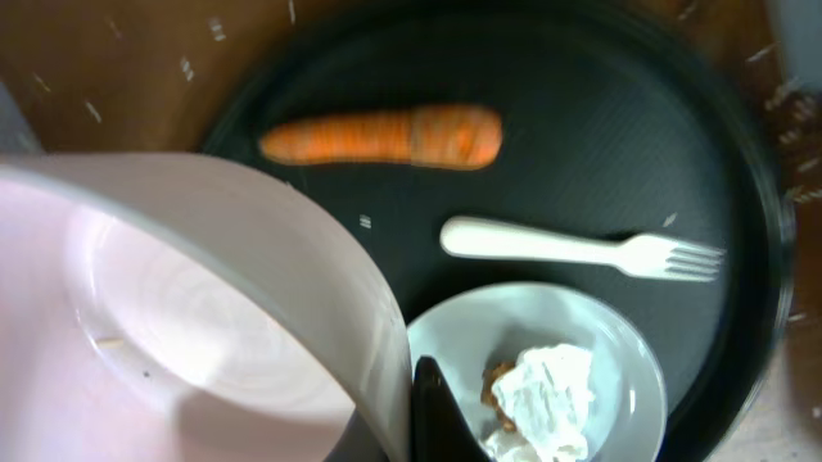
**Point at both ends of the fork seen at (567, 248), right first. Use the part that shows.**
(722, 267) and (441, 233)

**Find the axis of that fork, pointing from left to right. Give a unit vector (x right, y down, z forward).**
(0.99, 0.12, 0.04)

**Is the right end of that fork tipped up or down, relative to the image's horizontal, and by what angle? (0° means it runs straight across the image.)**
Down by 7 deg

